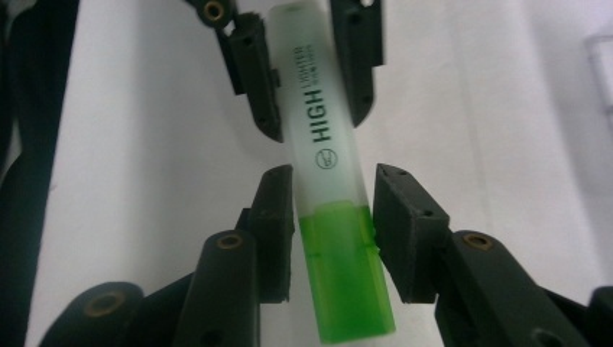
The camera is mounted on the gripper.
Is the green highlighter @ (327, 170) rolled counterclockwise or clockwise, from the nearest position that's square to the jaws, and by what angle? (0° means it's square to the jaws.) CCW by 12 degrees.
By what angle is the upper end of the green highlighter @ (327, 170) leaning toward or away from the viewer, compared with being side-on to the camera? Away by 13 degrees.
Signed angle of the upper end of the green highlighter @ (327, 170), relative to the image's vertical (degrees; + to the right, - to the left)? -11
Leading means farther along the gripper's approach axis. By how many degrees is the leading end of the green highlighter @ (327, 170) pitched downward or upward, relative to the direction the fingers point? Up by 62 degrees.
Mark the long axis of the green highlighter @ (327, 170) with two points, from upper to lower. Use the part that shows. (294, 2) and (361, 339)
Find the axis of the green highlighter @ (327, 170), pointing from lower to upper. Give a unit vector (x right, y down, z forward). x=-0.18, y=-0.97, z=0.17
